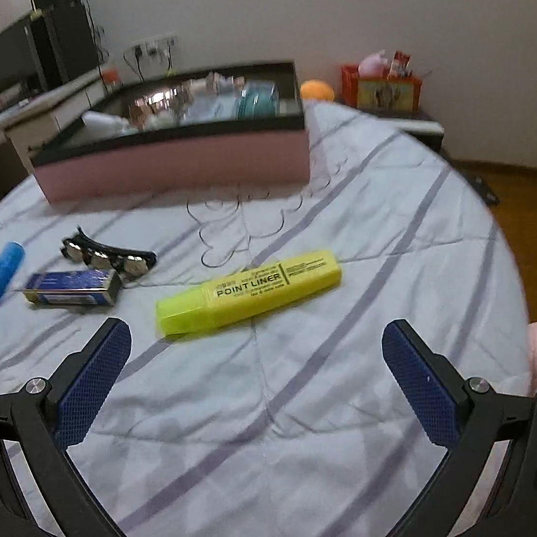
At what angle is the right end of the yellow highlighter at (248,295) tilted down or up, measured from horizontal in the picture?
18° up
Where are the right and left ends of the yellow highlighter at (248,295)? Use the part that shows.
(338,264) and (157,323)
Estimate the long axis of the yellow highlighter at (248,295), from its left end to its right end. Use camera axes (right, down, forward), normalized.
x=0.94, y=-0.31, z=0.15
